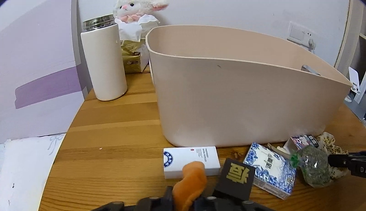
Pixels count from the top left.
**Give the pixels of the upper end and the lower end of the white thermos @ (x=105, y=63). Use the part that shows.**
(x=99, y=27) and (x=113, y=100)

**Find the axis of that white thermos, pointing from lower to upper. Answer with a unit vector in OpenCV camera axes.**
[0.04, -0.80, -0.60]

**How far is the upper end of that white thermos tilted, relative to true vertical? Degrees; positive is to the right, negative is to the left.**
1

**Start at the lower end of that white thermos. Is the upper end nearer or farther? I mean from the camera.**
Nearer.

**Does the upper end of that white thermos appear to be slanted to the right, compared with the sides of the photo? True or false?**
False.

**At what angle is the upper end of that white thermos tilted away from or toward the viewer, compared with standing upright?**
2 deg toward.

